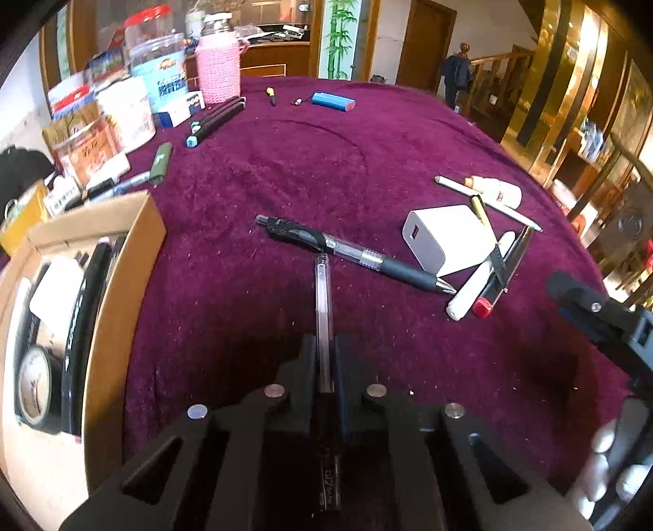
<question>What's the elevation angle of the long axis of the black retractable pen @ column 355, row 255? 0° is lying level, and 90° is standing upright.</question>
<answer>0 degrees</answer>
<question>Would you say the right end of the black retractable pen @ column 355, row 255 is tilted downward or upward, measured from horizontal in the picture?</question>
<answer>Downward</answer>
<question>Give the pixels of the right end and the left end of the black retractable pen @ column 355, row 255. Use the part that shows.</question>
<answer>column 454, row 292 and column 254, row 220</answer>
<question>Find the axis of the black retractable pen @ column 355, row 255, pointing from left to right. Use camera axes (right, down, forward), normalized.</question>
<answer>x=0.93, y=0.34, z=-0.16</answer>
